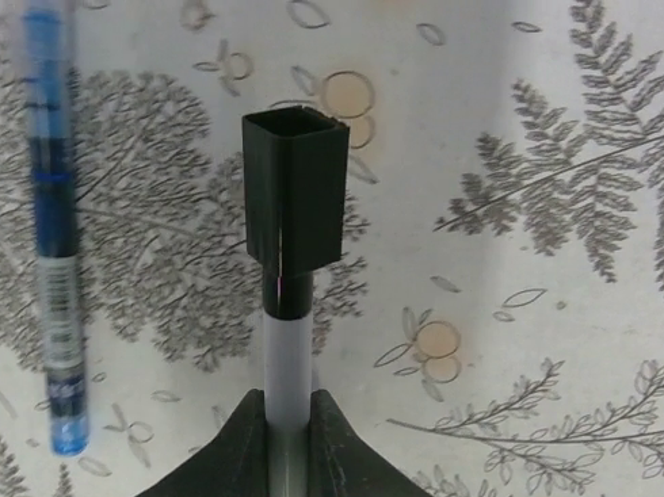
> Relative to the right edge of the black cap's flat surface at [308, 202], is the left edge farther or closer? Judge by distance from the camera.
Closer.
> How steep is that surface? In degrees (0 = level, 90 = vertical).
40°.
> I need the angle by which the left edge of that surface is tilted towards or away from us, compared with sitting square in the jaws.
28° towards.
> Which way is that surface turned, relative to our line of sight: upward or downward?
Down.
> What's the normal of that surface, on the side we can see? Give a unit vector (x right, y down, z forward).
[0.52, 0.42, -0.75]
